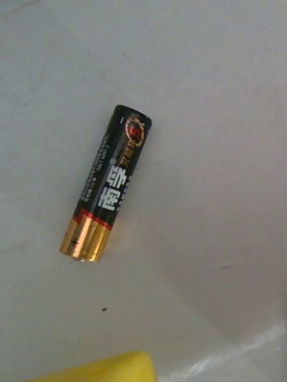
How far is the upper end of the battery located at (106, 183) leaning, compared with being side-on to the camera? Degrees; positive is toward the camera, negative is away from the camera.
0

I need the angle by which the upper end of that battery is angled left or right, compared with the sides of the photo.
right by 20°

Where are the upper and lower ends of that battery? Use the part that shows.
(133, 109) and (79, 260)

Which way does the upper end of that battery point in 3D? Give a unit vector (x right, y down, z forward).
x=0.33, y=-0.95, z=0.00

